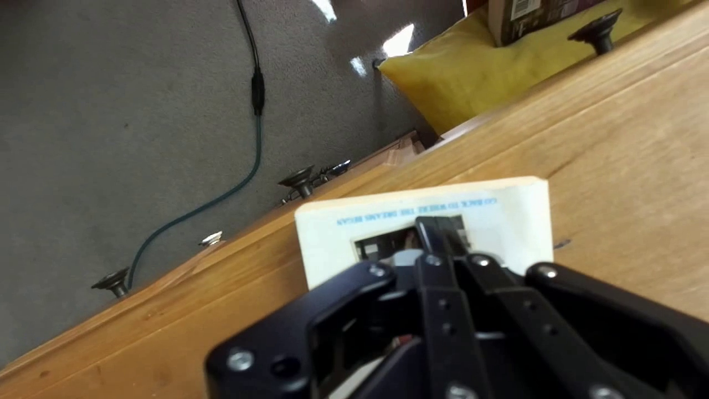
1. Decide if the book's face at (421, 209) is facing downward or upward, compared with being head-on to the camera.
Down
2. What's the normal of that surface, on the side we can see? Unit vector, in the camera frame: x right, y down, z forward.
x=-0.11, y=0.21, z=-0.97
